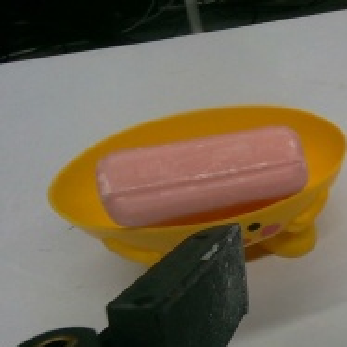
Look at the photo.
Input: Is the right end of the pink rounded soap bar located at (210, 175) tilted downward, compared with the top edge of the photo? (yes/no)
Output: No
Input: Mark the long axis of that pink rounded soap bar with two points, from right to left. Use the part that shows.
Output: (303, 154) and (102, 200)
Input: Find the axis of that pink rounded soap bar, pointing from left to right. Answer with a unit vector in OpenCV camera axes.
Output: (0.96, -0.25, -0.13)
